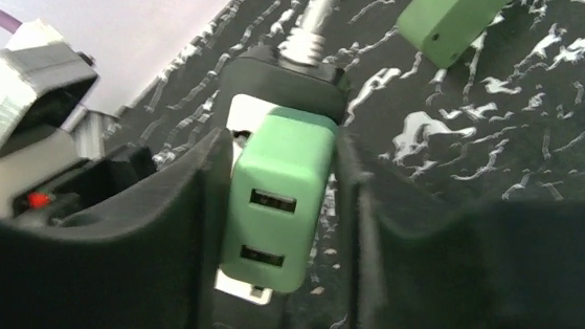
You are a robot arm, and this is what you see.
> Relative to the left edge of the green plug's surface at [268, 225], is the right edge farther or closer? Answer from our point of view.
Closer
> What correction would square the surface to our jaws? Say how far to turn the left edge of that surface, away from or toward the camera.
Turn it toward the camera by 7°
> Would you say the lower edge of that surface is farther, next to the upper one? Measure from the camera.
Yes
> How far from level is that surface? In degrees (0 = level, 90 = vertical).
41°
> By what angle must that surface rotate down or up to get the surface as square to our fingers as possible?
Turn it down by 43°
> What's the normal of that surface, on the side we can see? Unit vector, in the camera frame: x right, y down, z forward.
x=-0.14, y=0.29, z=-0.95
